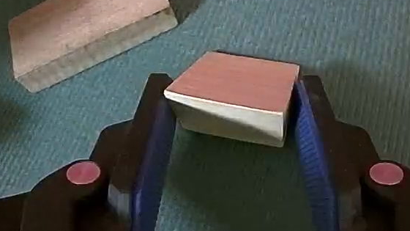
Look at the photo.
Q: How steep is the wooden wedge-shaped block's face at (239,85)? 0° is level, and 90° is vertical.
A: 36°.
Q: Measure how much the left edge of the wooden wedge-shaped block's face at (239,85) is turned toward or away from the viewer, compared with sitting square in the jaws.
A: 2° toward.
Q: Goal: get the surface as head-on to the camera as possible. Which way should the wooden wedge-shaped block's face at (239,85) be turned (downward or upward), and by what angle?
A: Turn it 60° down.
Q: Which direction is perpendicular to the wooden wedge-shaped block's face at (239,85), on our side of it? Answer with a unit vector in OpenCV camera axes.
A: x=0.01, y=-0.83, z=-0.55
